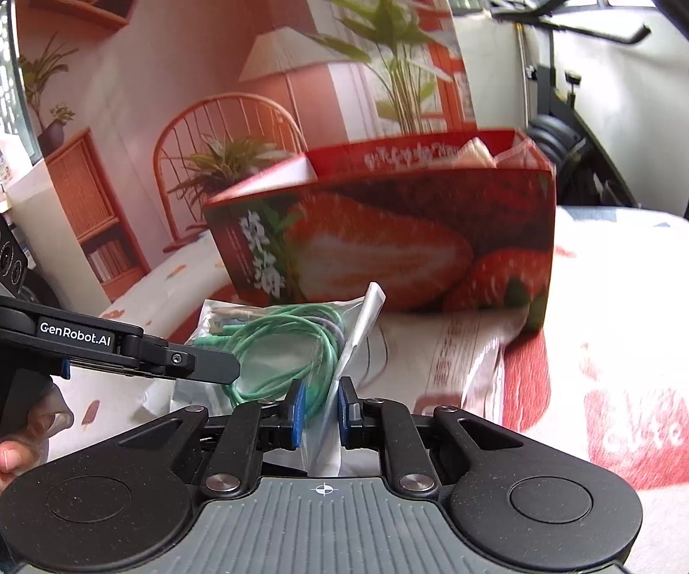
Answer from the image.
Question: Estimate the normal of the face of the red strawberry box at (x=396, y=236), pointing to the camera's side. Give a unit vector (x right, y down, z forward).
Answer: [-0.39, 0.54, -0.74]

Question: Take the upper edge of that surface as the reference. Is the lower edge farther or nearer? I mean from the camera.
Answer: farther

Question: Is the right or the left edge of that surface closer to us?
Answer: right

